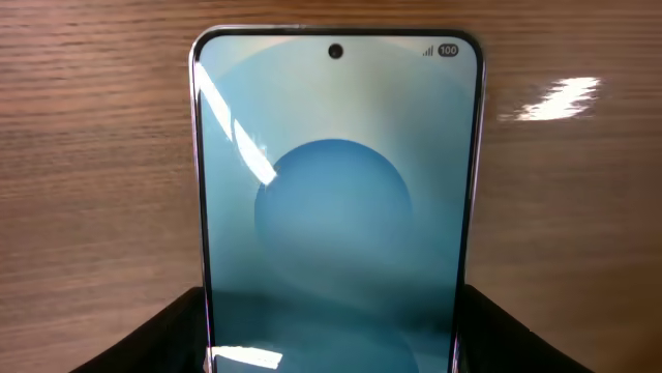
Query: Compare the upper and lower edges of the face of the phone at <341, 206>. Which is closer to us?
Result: the upper edge
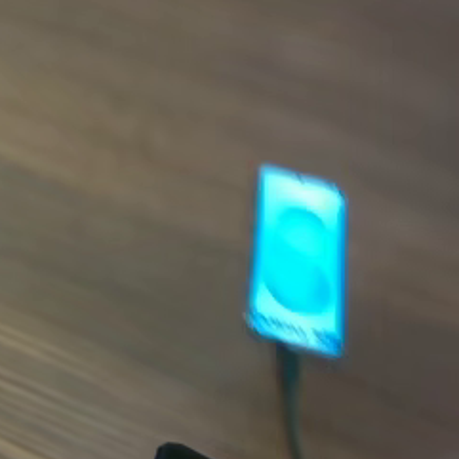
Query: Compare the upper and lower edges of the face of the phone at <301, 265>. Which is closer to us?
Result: the lower edge
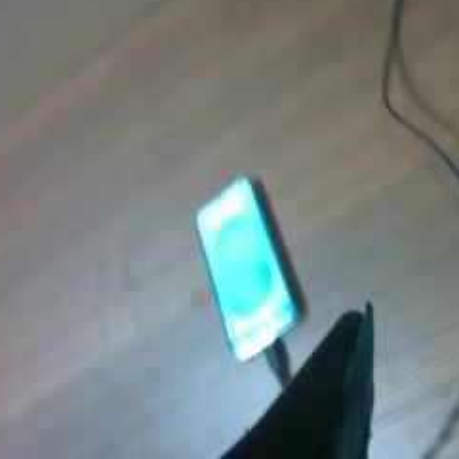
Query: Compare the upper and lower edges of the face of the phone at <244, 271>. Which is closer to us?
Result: the lower edge
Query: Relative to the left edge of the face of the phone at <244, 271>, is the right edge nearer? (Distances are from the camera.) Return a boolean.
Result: true
